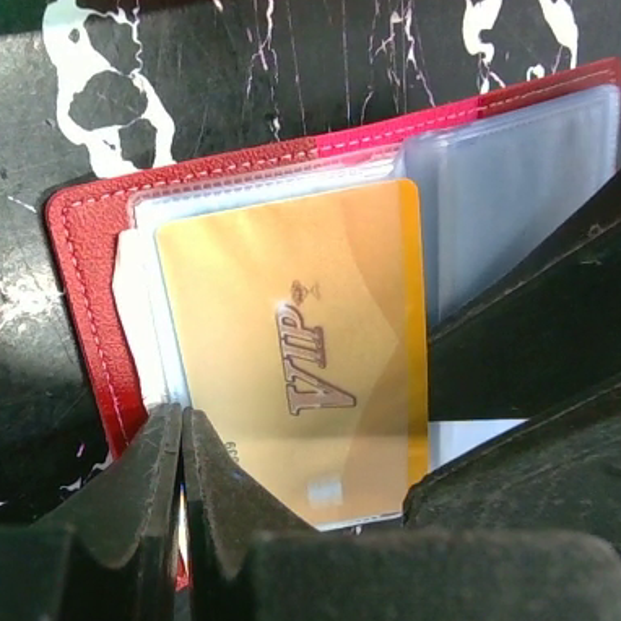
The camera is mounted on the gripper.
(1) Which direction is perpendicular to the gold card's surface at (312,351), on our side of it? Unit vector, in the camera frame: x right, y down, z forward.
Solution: [0.27, 0.32, -0.91]
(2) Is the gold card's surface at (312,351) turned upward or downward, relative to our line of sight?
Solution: downward
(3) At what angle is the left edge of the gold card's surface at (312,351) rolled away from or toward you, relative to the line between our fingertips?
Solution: toward me by 5 degrees
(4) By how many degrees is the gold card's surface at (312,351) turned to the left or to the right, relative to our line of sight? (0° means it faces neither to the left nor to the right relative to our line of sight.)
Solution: to the right by 17 degrees
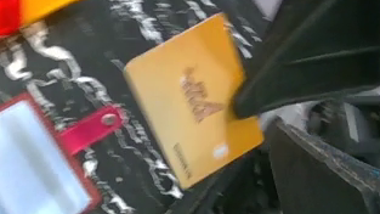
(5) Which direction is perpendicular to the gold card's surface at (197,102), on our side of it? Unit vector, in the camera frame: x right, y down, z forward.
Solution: [0.40, 0.42, -0.81]
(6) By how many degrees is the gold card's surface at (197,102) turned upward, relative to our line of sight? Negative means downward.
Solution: -27
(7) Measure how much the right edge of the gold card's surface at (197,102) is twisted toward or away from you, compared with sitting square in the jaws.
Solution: away from me by 18 degrees
